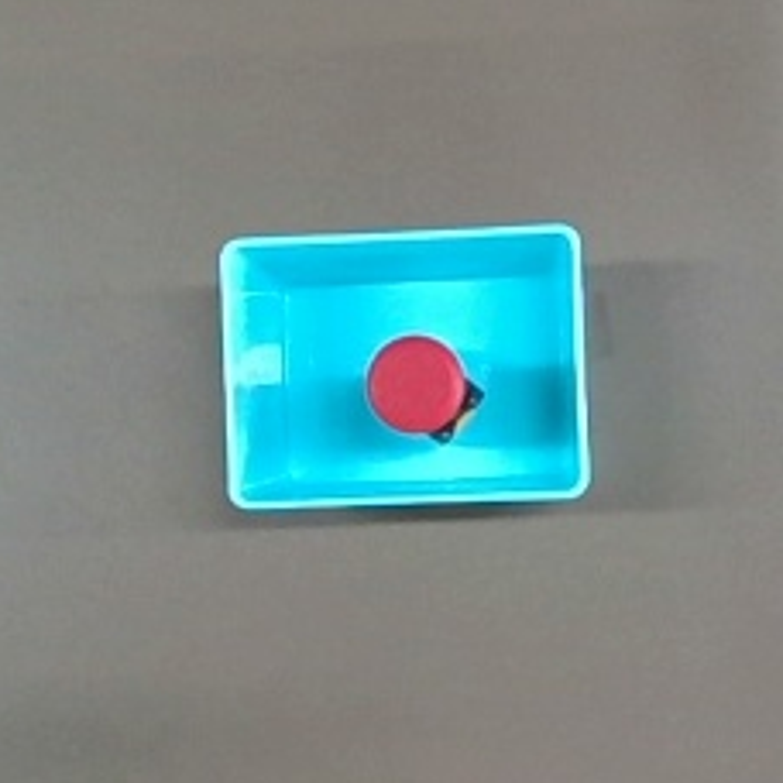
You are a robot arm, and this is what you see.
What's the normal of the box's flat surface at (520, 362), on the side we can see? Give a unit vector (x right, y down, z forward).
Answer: (-0.14, -0.07, -0.99)
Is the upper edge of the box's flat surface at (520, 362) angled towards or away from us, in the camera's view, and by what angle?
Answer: away by 5°
